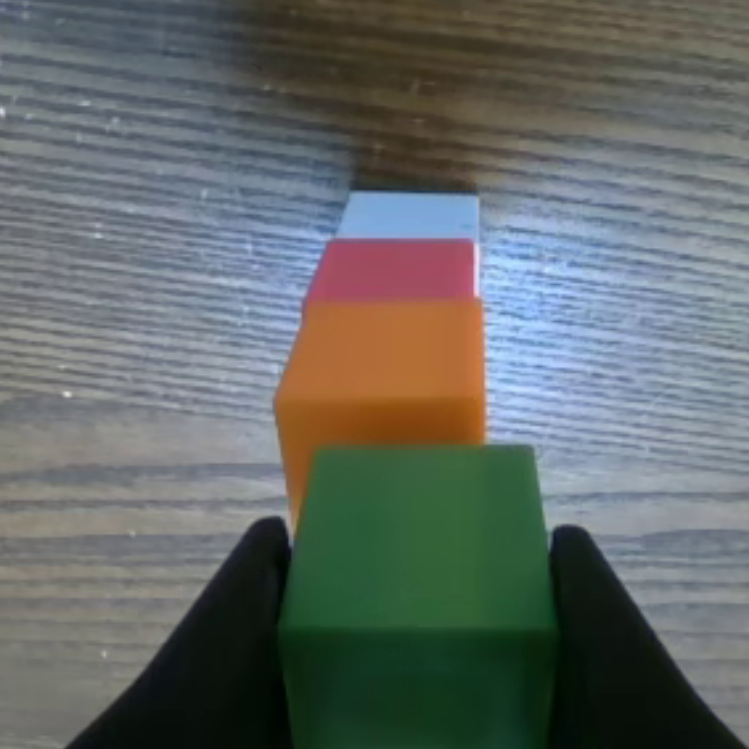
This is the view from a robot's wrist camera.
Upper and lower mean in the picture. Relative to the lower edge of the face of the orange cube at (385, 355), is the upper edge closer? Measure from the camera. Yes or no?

no

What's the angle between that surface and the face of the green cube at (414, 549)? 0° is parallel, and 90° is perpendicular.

5°

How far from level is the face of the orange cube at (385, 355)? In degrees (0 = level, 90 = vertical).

83°

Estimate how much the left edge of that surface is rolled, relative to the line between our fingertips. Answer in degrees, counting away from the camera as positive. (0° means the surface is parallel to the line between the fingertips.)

0

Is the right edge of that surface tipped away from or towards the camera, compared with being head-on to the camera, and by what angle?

1° towards the camera

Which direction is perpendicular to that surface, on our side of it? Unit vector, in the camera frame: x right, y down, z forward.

x=-0.02, y=-0.79, z=-0.61

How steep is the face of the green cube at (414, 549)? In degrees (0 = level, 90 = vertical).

78°

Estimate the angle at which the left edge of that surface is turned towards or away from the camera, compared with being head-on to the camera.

2° away from the camera

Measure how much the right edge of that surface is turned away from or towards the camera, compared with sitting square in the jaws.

2° towards the camera

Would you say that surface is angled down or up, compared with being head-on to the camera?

up

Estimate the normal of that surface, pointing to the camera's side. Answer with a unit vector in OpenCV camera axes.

x=-0.05, y=-0.74, z=-0.67

